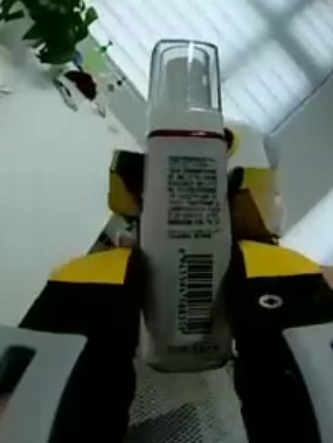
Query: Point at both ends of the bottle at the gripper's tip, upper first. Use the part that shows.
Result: [187, 40] and [182, 371]
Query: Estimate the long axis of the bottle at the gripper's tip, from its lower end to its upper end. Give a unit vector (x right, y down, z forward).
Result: [0.03, -0.99, 0.17]
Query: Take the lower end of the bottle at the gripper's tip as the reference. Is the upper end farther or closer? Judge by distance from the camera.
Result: farther
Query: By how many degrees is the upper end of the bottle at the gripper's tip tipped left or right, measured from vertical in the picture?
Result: right by 1°
